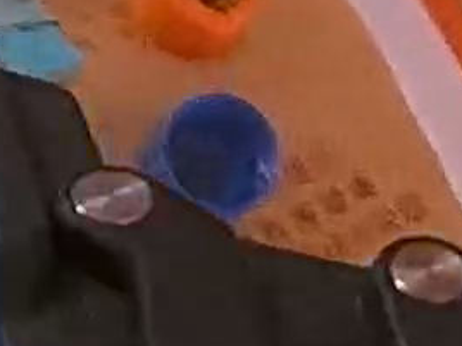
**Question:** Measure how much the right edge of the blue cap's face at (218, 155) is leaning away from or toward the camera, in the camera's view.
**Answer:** Away by 28°.

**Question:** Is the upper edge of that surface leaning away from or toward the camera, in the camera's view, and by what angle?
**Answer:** Away by 17°.

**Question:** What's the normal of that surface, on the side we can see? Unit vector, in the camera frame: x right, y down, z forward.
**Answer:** x=0.47, y=-0.25, z=-0.85

